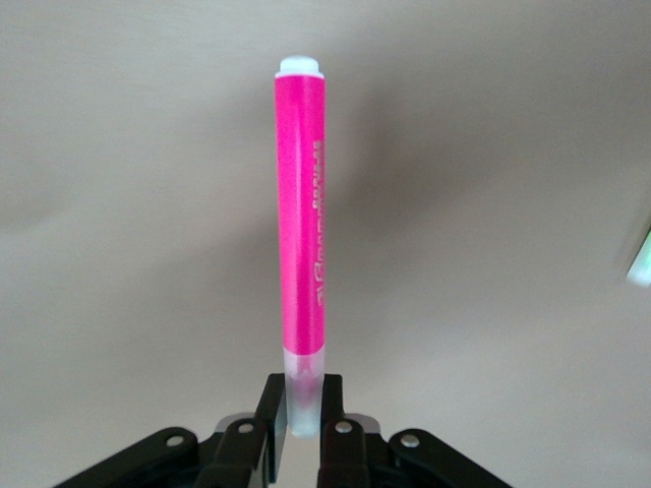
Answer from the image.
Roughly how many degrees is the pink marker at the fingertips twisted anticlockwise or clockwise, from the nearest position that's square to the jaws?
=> 0 degrees.
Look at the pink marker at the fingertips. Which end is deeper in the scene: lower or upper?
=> Lower.
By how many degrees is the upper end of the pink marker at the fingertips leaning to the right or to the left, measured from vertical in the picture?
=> Left by 2 degrees.
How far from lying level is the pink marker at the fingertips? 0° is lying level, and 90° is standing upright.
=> 13 degrees.
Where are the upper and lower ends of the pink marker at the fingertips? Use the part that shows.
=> column 295, row 56 and column 307, row 436
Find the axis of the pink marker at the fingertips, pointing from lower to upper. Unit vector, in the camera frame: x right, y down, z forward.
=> x=-0.01, y=-0.97, z=-0.24
